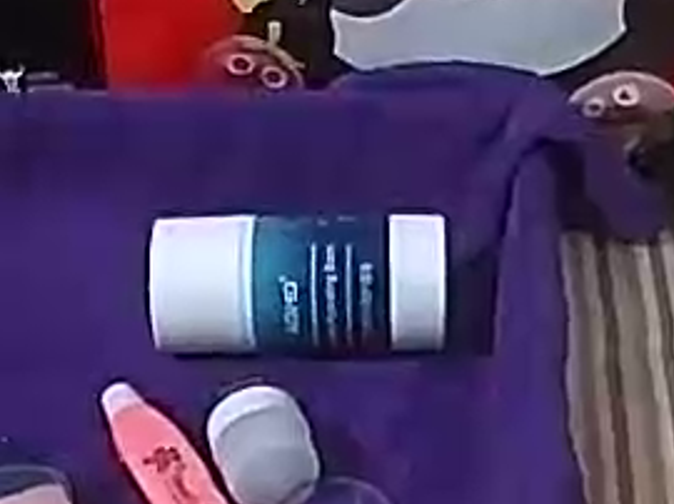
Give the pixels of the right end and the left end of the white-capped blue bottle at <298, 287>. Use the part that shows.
<448, 289> and <148, 289>
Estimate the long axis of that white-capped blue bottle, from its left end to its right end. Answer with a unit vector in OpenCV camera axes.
[1.00, 0.01, -0.05]
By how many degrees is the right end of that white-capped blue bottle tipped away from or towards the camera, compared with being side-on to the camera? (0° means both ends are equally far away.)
towards by 4 deg
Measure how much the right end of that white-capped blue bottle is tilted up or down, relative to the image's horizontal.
0 deg
